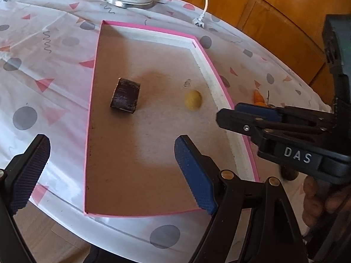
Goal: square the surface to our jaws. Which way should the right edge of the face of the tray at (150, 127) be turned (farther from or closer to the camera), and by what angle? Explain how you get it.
Normal (right, down, forward): x=0.40, y=-0.49, z=-0.77
Line between the fingertips: x=0.94, y=-0.04, z=0.35
Result: Turn it 7° closer to the camera
